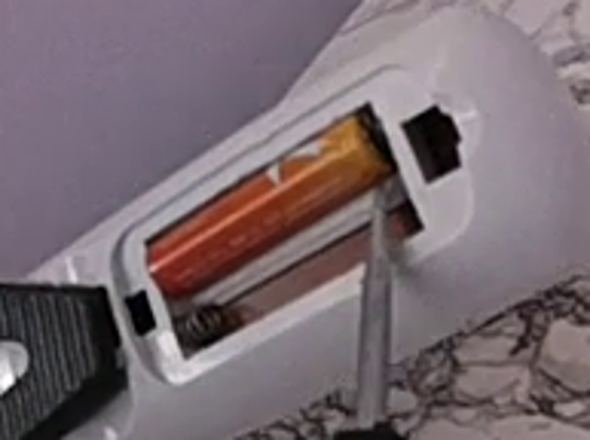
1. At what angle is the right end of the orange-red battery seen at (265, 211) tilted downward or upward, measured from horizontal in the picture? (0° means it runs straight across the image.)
32° upward
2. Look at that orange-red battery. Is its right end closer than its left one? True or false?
True
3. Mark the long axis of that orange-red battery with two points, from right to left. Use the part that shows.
(377, 143) and (155, 280)
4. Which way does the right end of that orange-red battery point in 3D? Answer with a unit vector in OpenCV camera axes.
[0.80, -0.48, -0.37]
